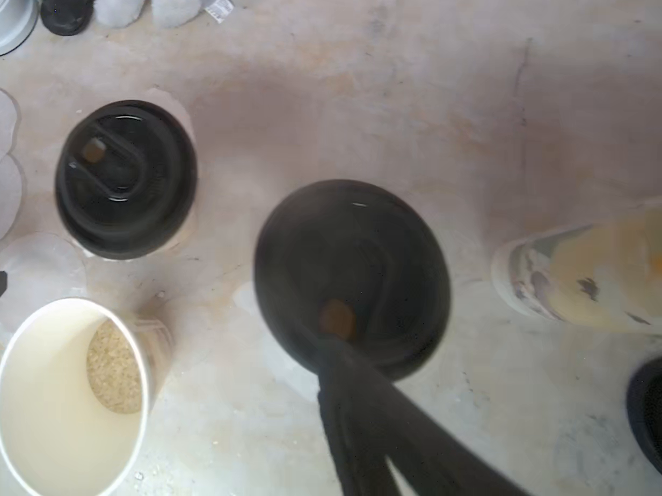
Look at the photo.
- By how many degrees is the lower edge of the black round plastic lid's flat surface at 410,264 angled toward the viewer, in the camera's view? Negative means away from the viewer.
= 8
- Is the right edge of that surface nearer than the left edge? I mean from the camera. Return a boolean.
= False
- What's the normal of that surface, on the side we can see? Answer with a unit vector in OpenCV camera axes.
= x=0.32, y=-0.15, z=-0.94
